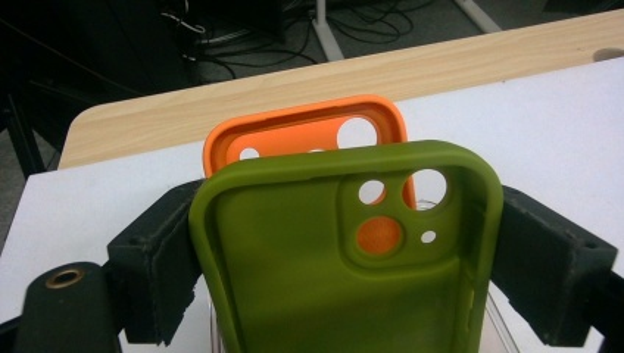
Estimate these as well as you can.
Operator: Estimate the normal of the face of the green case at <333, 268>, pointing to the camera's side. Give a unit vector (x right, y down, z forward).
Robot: [0.06, 0.39, -0.92]
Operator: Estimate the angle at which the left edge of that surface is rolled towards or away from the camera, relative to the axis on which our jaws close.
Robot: Towards by 3 degrees
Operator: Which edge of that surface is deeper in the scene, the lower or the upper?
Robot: Lower
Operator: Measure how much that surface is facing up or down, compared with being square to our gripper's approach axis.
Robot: Down by 5 degrees
